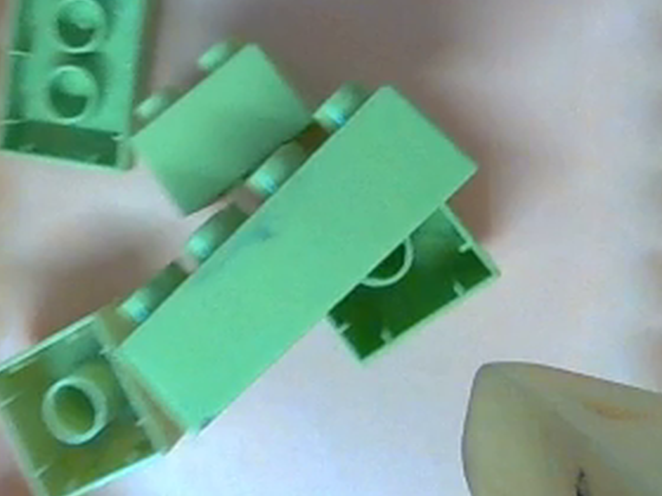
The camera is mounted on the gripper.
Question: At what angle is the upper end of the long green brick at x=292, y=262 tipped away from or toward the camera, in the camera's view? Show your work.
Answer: Ends: upper x=428, y=120; lower x=155, y=403
Axis, lower to upper (right, down, forward): x=0.68, y=-0.71, z=-0.14
Result: 11° toward

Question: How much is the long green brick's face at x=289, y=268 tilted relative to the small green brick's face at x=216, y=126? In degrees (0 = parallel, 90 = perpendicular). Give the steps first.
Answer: Normal (right, down, forward): x=-0.05, y=0.15, z=-0.99
Other normal: x=-0.09, y=0.13, z=-0.99
Result: 3°

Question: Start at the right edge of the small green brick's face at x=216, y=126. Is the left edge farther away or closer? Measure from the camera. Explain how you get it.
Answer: Normal (right, down, forward): x=-0.09, y=0.13, z=-0.99
Result: farther away

